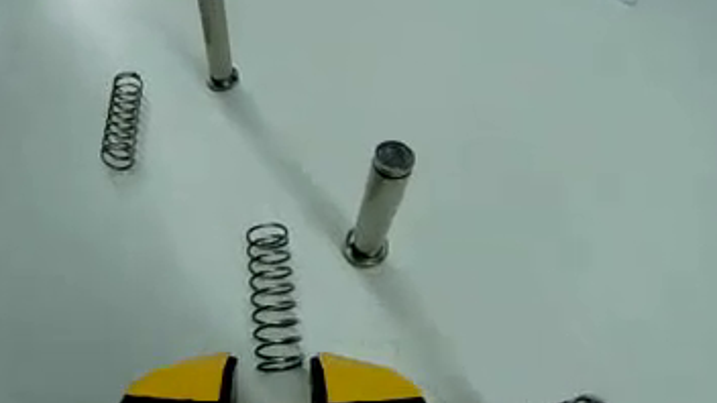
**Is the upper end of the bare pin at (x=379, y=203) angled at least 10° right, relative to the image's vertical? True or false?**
true

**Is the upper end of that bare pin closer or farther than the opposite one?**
closer

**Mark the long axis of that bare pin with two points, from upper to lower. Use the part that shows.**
(x=399, y=141) and (x=358, y=265)

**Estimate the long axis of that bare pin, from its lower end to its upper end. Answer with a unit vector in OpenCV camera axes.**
[0.13, -0.53, -0.84]

